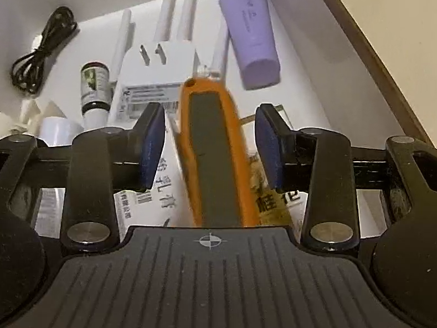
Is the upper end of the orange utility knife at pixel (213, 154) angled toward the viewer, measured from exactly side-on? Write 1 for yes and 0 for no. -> 0
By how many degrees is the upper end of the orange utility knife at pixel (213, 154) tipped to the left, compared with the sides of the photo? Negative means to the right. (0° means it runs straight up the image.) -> 7
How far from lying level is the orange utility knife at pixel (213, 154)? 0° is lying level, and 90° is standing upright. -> 1 degree
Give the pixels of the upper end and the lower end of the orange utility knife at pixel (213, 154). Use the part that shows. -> (204, 76) and (222, 231)
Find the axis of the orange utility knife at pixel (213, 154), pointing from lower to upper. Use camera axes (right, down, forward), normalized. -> [-0.11, -0.88, 0.47]
